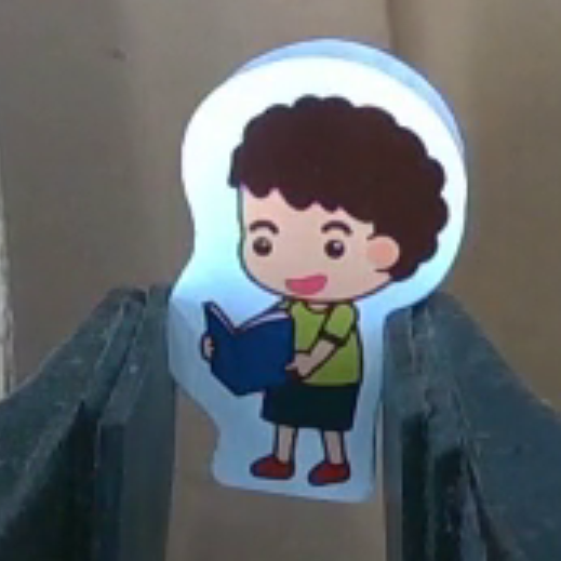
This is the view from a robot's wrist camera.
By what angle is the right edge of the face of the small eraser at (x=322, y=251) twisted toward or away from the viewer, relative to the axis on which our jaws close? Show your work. Normal (right, down, forward): [-0.12, 0.15, -0.98]
Line between the fingertips: [1.00, 0.00, -0.03]
Result: Toward by 5°.
